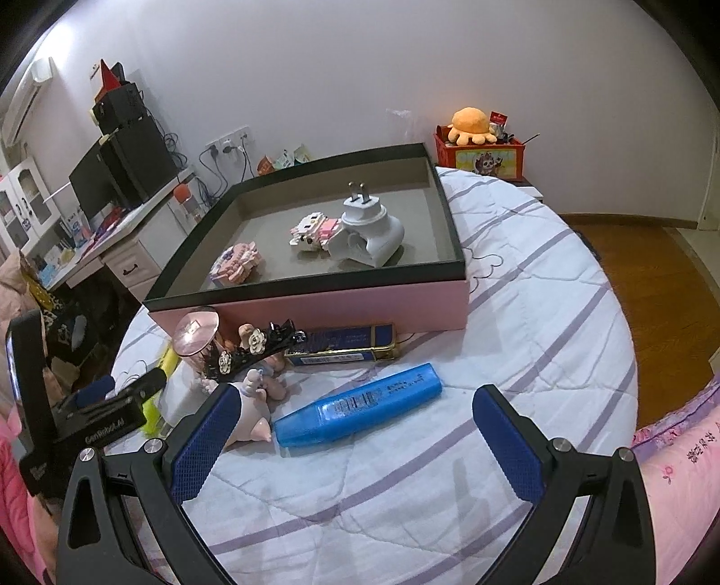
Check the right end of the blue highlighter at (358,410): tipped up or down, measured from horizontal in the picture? up
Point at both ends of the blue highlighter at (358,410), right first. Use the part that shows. (437,375) and (277,439)
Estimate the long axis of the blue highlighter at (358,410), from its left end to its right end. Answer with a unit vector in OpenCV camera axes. [0.92, -0.37, 0.11]
